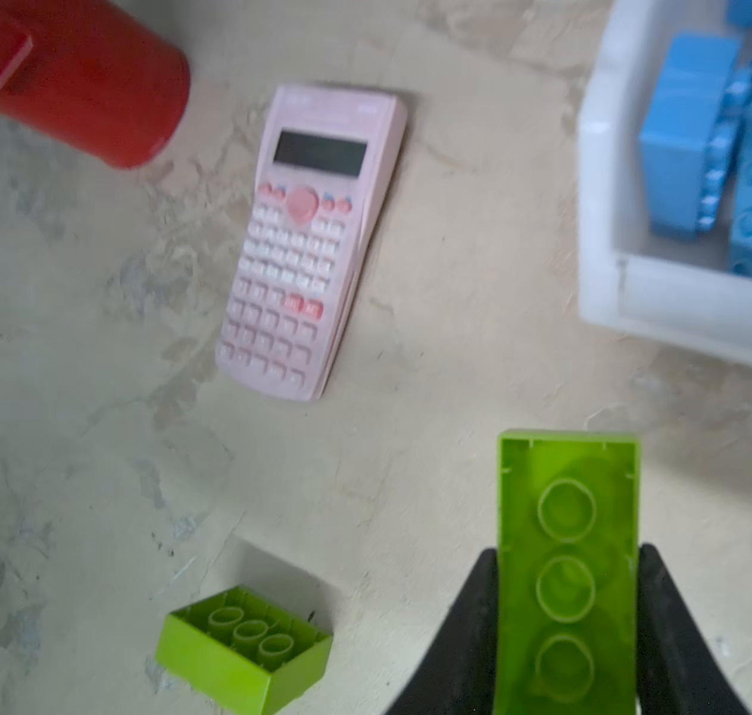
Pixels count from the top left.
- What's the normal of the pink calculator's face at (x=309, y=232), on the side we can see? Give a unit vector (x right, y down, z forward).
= (-0.64, -0.09, -0.77)
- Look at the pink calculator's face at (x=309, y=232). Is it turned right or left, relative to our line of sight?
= left
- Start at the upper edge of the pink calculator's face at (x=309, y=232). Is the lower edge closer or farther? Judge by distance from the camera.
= closer
